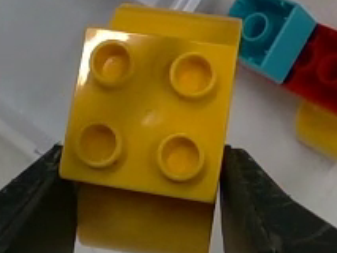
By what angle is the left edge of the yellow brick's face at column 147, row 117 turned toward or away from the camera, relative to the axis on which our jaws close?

Away by 4 degrees.

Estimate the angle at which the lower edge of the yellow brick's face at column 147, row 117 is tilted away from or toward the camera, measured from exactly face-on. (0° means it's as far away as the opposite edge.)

Toward by 3 degrees.

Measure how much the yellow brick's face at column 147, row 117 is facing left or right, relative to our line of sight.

Left by 6 degrees.

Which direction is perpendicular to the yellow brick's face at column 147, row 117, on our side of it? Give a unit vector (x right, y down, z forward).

(-0.08, -0.04, -1.00)

